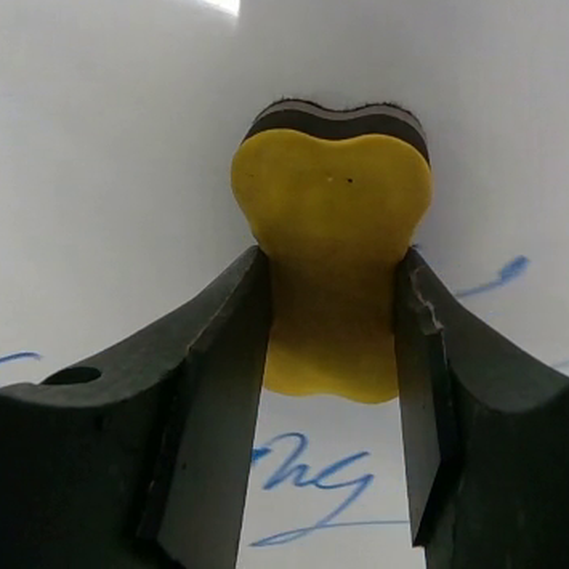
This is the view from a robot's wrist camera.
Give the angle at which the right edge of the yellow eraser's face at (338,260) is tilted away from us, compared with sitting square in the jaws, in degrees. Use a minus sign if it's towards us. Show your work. Normal (right, down, forward): x=-0.15, y=0.60, z=-0.79
Line between the fingertips: x=0.99, y=0.02, z=-0.12
Result: -3
